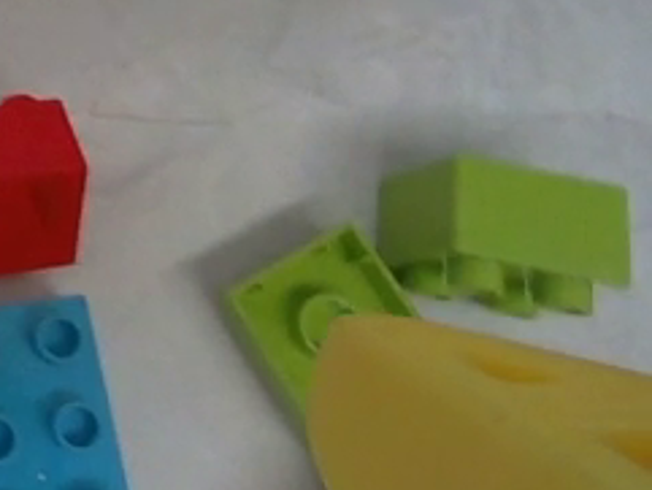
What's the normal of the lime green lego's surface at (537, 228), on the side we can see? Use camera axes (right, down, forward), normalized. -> [0.39, -0.17, -0.90]
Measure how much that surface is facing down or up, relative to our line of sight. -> up by 14°
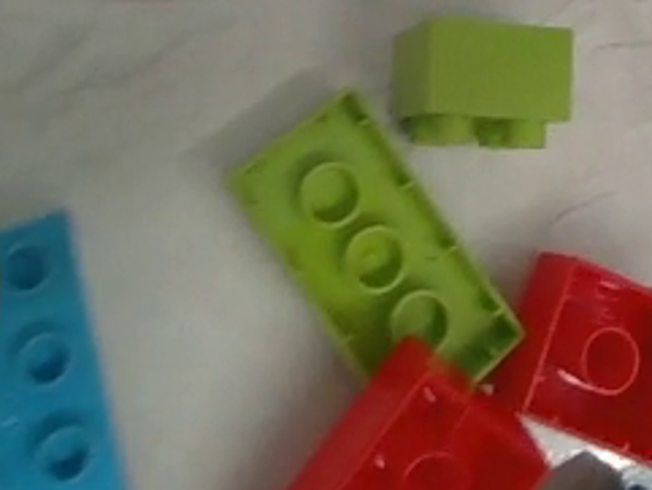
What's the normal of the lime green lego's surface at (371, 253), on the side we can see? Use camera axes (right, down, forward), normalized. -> [0.14, 0.03, -0.99]
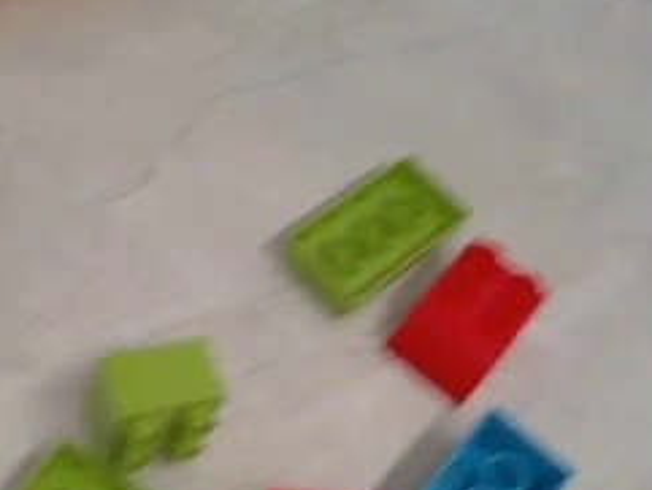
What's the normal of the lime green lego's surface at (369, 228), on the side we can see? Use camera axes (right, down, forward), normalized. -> [0.36, -0.56, -0.75]
